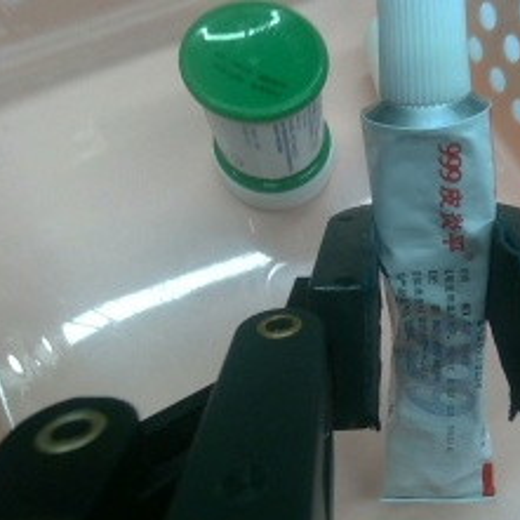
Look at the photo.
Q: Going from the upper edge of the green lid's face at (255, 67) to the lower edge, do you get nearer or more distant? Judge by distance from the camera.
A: Nearer.
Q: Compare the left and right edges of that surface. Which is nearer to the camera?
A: Right.
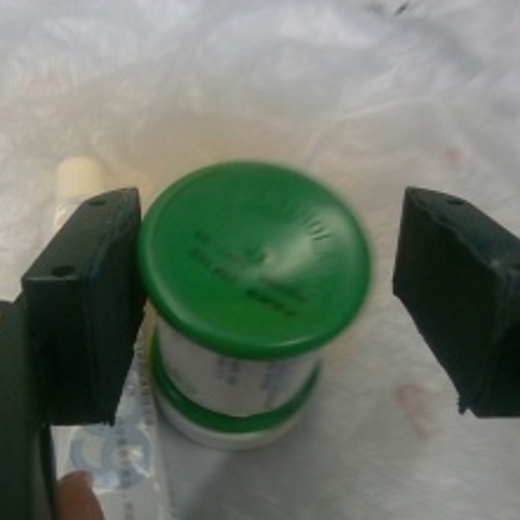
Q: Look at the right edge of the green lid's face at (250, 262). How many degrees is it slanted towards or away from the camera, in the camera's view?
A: Away by 7°.
